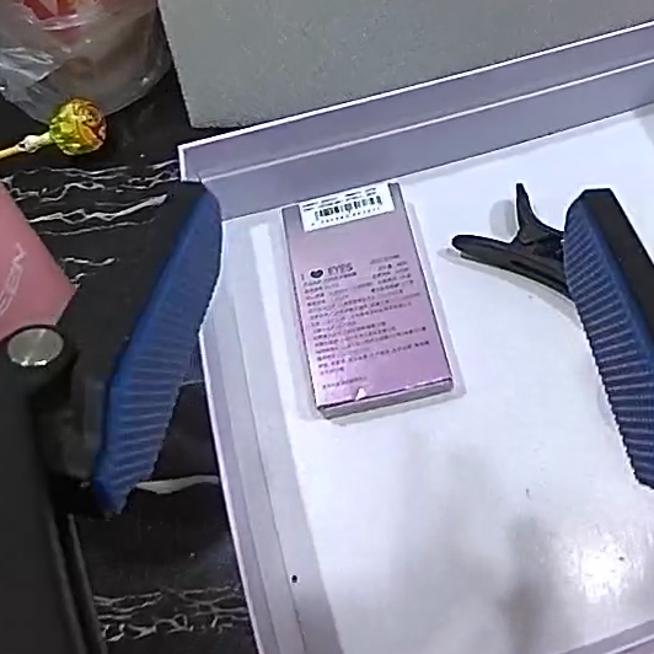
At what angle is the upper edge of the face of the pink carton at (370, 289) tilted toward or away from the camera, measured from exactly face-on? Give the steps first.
Normal (right, down, forward): x=-0.16, y=-0.34, z=-0.93
Result: 23° away
